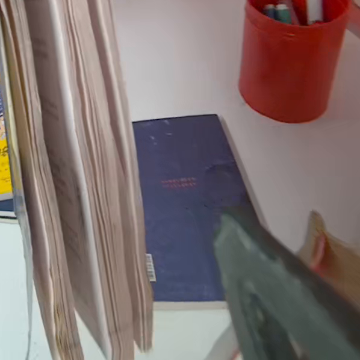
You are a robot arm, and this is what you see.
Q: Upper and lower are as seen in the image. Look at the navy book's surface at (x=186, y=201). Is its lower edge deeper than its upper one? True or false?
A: False
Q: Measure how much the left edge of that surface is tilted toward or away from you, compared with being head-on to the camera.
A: Toward me by 4°
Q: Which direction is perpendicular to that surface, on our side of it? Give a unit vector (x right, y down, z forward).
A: [0.05, -0.54, -0.84]
